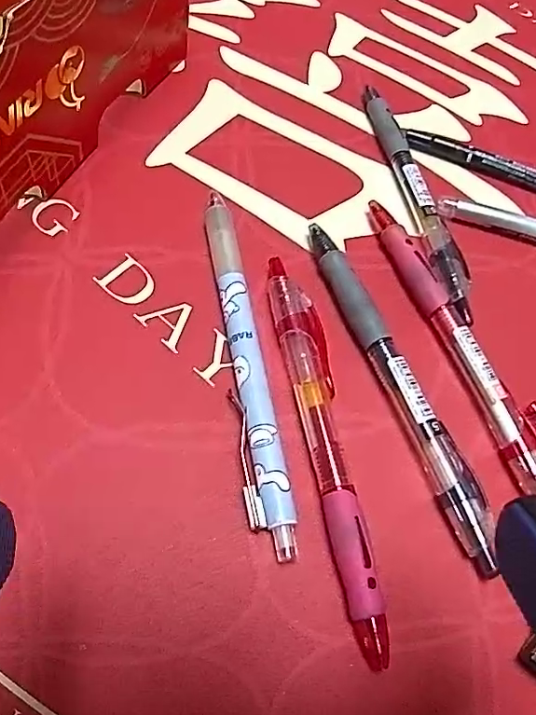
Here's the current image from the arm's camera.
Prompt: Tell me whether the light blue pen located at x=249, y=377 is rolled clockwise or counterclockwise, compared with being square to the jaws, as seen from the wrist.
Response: Counterclockwise.

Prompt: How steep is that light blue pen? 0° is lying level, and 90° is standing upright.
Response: 1°.

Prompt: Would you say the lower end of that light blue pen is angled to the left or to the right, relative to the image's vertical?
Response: To the right.

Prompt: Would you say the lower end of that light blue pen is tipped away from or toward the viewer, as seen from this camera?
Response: Toward the viewer.

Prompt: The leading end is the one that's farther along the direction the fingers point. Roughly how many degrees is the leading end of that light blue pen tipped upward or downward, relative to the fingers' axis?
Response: Upward by 47°.

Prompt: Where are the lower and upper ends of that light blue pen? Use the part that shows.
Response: x=283, y=561 and x=216, y=192

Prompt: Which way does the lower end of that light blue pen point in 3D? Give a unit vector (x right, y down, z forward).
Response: (0.18, 0.89, -0.43)

